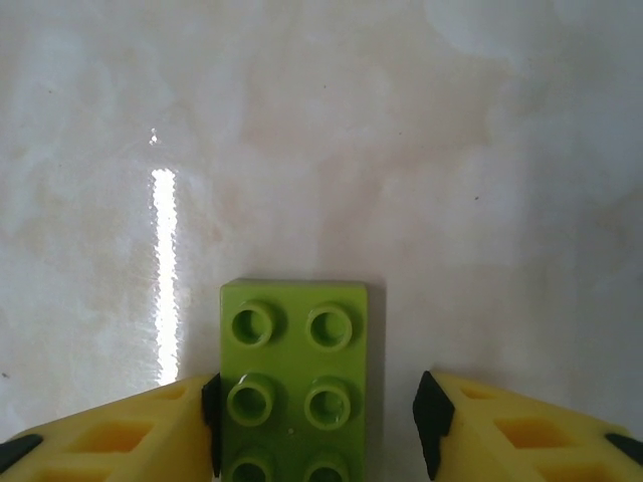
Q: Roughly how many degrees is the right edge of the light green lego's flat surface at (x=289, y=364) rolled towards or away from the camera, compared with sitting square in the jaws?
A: Towards the camera by 3°
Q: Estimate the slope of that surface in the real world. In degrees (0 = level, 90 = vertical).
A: 1°
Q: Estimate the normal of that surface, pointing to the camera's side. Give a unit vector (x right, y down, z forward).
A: [-0.05, 0.03, -1.00]
